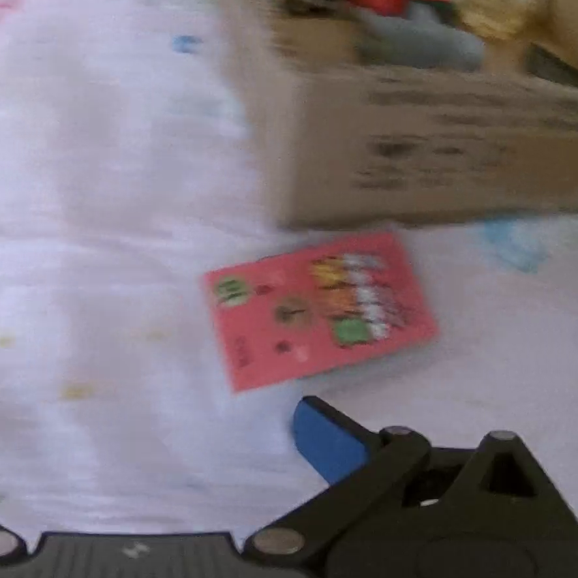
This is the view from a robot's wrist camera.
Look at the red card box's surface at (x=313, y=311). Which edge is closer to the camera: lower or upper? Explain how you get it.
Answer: Normal (right, down, forward): [0.14, -0.46, -0.88]
Result: lower
